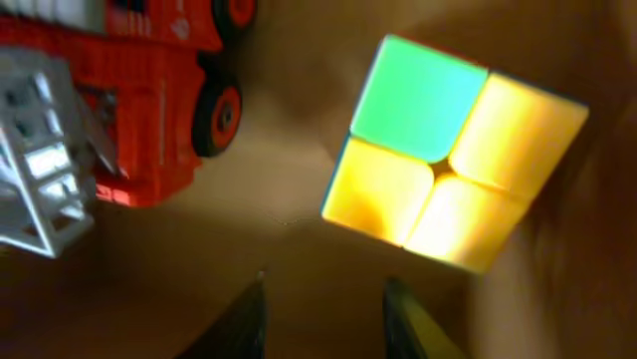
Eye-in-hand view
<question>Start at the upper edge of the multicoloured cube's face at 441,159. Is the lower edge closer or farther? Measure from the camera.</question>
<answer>Farther</answer>
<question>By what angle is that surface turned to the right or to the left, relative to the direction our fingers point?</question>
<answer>To the left by 8°</answer>
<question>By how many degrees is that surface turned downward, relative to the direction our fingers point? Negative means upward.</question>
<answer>-5</answer>
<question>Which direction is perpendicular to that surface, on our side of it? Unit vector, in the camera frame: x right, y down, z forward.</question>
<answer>[-0.14, 0.34, -0.93]</answer>
